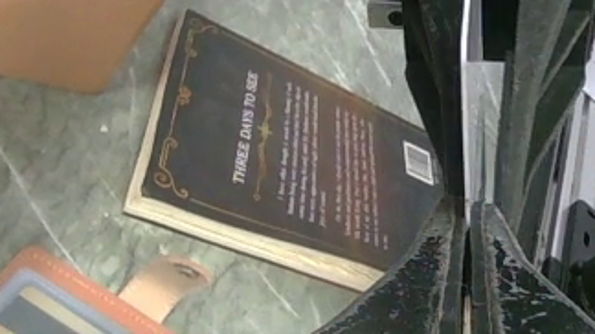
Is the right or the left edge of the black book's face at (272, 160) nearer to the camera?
Left
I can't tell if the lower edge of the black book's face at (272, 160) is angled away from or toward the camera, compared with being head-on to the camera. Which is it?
Toward
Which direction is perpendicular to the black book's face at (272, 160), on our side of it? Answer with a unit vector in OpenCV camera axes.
[0.52, -0.57, -0.64]
